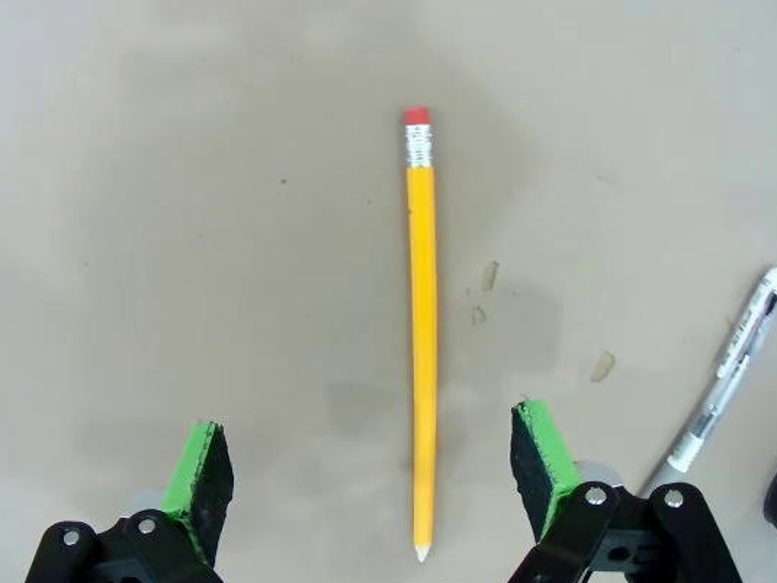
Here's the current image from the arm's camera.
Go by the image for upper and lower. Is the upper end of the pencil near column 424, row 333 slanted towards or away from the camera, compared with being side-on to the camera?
Towards
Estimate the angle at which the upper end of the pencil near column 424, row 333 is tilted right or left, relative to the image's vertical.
1 deg left
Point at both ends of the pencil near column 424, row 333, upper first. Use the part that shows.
column 417, row 106 and column 422, row 560
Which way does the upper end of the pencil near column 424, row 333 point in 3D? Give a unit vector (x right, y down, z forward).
x=-0.04, y=-0.94, z=-0.35
